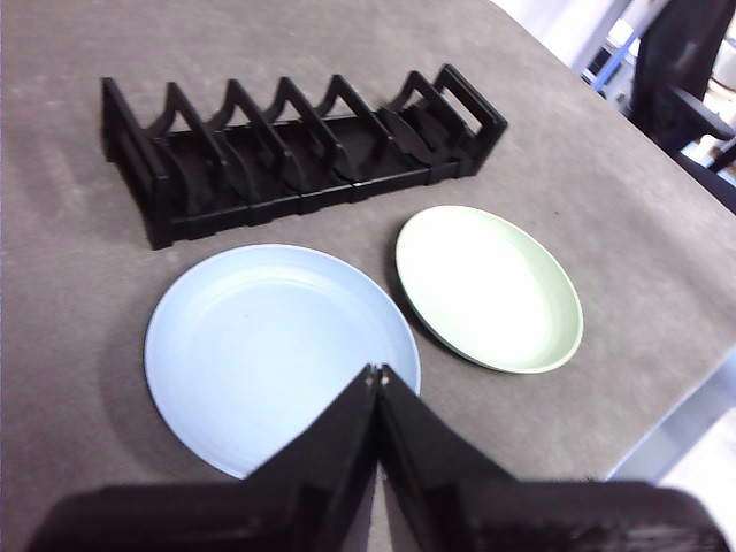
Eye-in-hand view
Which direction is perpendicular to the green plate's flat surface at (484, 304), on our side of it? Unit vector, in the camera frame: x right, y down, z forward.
(0.35, -0.58, -0.73)

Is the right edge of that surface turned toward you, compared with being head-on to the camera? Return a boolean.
false

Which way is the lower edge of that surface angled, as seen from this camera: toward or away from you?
toward

